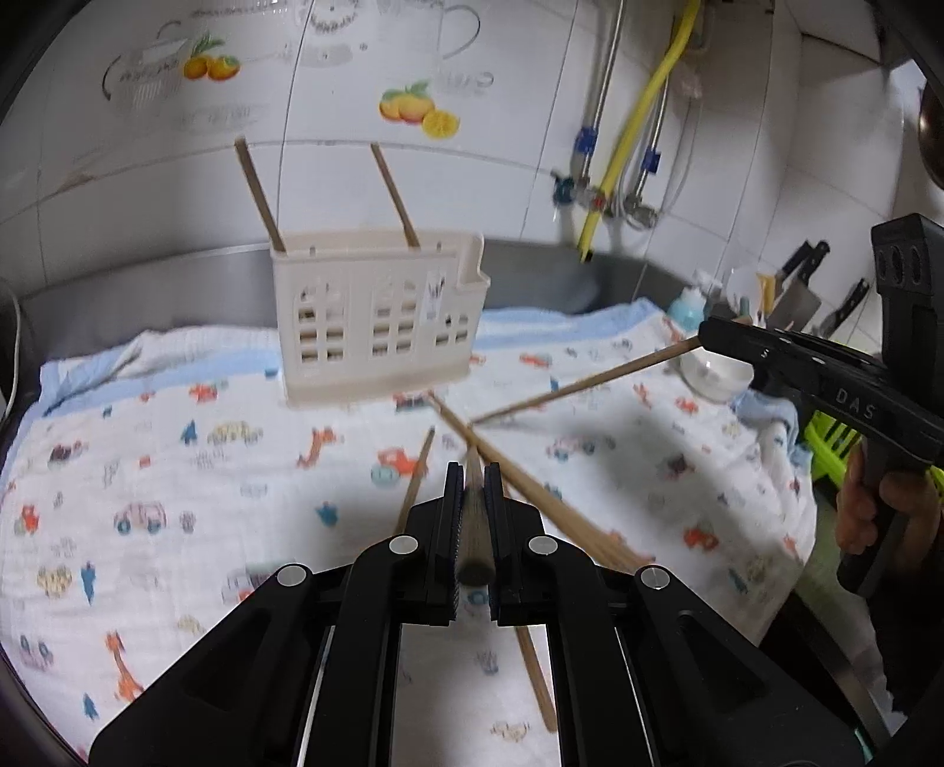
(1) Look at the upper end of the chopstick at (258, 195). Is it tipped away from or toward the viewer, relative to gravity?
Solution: Toward the viewer.
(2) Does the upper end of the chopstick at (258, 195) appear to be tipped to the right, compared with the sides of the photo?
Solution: No.
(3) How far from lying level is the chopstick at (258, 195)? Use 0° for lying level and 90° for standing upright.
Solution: 63°.
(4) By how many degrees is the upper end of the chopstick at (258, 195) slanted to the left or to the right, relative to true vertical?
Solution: 21° to the left.
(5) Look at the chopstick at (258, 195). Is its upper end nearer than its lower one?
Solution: Yes.
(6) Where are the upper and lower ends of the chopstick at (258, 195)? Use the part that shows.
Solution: (238, 137) and (282, 253)
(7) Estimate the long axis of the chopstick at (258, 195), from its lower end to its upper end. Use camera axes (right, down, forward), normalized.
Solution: (0.03, -0.47, -0.88)
